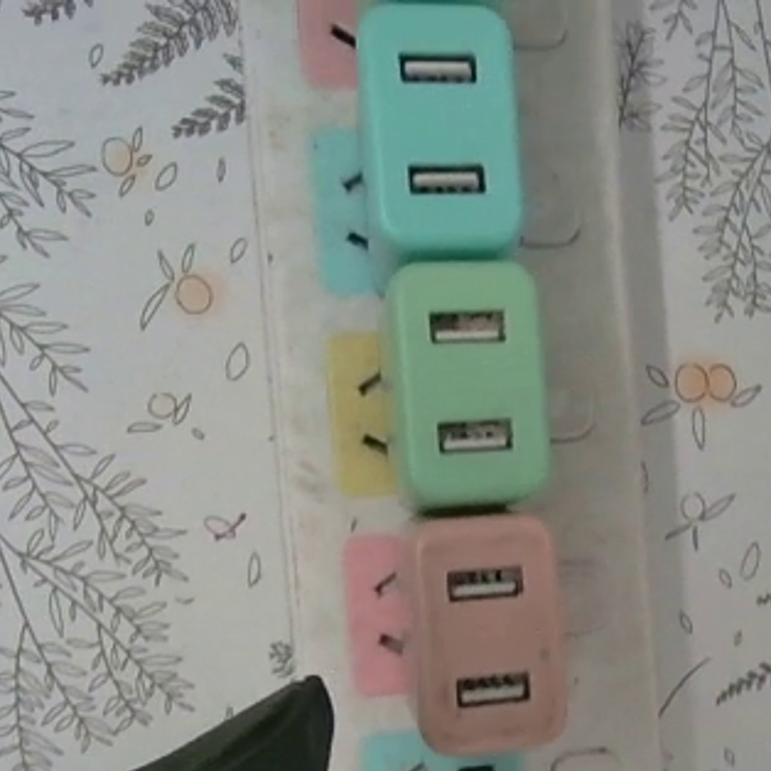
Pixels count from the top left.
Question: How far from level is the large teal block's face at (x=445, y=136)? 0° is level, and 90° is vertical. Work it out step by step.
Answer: Normal (right, down, forward): x=0.03, y=-0.17, z=-0.99
Up: x=0.02, y=-0.16, z=-0.99
Result: 1 deg

